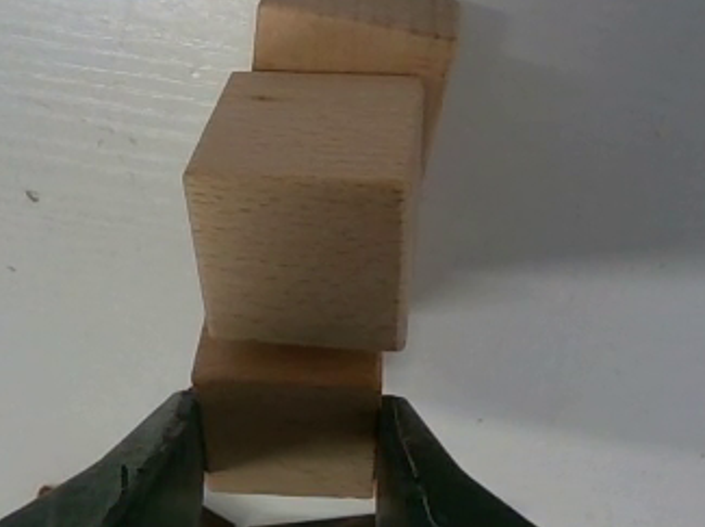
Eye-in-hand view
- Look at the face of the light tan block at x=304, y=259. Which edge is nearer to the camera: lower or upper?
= The upper edge
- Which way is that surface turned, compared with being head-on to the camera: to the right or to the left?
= To the left
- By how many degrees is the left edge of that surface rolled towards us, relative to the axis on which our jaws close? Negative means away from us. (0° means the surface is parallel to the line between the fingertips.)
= -9
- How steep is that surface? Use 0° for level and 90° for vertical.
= 1°
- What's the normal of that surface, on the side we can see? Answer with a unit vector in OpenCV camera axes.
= [-0.14, 0.63, -0.76]
